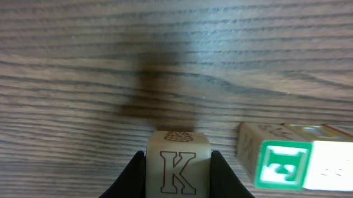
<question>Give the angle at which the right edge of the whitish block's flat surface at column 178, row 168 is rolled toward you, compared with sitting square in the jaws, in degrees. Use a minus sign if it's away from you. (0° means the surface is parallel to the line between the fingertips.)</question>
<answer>-1</answer>
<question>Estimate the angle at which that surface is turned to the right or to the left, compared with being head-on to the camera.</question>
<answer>2 degrees right</answer>
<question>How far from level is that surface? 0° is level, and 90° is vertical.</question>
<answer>14 degrees</answer>
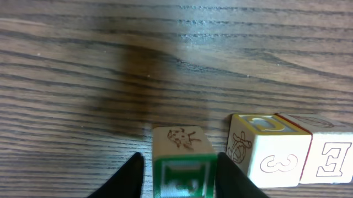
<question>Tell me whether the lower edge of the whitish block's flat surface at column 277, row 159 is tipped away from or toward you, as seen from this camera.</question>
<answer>away</answer>
